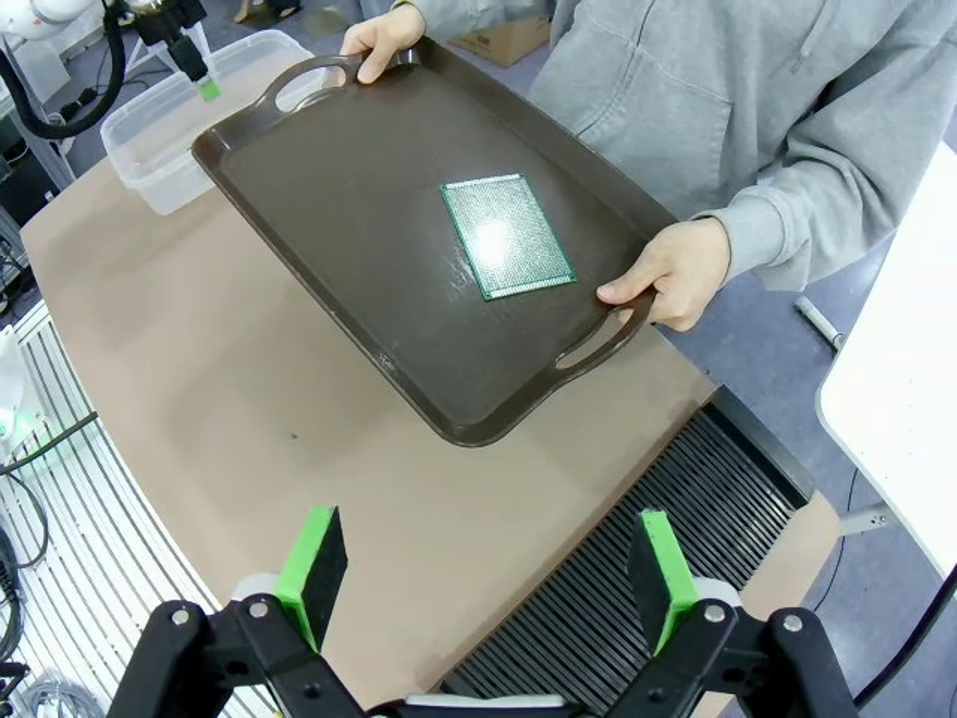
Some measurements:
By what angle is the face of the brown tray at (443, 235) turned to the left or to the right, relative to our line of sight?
right by 6°

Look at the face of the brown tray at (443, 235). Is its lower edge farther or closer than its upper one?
closer

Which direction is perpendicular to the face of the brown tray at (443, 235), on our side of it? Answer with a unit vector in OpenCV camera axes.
(0.14, -0.39, -0.91)

